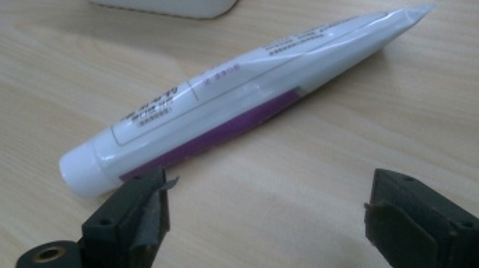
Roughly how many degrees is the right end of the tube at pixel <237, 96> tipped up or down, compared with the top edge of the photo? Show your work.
Ends: right <431, 2>; left <65, 180>
Result: Up by 26°.
